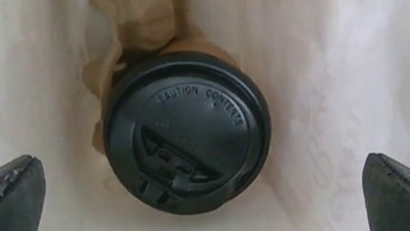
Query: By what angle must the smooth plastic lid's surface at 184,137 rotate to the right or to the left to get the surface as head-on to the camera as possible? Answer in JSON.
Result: {"turn": "left", "degrees": 1}
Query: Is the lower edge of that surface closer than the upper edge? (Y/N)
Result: N
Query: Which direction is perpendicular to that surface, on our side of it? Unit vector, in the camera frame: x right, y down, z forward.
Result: (0.05, 0.25, -0.97)
